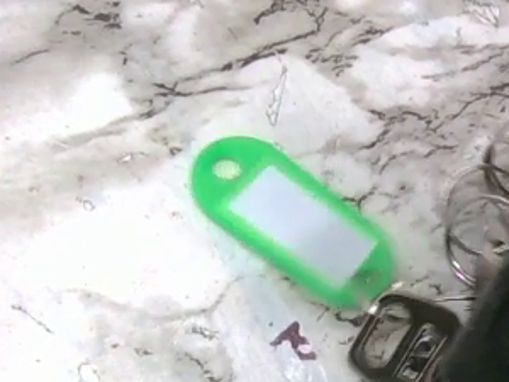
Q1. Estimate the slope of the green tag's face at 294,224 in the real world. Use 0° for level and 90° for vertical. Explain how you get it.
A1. Normal (right, down, forward): [0.11, -0.46, -0.88]
Up: [0.11, -0.46, -0.88]
Result: 0 degrees

